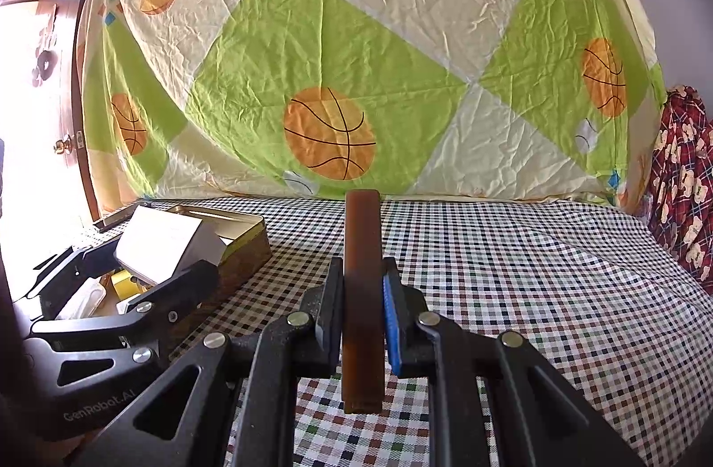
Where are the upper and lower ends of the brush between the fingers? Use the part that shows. [362, 189] and [365, 414]
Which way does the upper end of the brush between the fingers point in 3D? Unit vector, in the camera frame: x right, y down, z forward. [0.00, -0.90, 0.43]
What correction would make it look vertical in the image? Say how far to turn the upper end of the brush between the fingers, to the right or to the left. turn it 1 degree right
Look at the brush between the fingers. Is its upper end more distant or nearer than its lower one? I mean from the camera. more distant
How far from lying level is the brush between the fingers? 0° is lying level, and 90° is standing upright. 37 degrees
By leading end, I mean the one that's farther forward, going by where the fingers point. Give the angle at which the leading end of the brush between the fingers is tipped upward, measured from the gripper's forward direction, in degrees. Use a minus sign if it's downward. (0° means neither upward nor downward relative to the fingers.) 42
